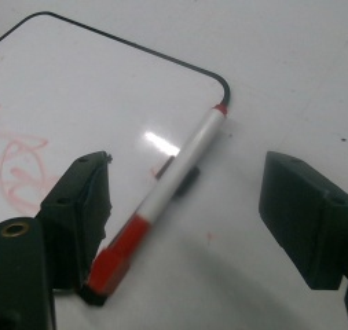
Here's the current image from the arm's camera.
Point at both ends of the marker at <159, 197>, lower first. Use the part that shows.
<90, 295> and <224, 105>
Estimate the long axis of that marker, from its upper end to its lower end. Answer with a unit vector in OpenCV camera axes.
(-0.55, 0.77, -0.34)
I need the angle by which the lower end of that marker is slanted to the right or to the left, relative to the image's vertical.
35 degrees left
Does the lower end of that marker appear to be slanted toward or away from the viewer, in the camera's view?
toward
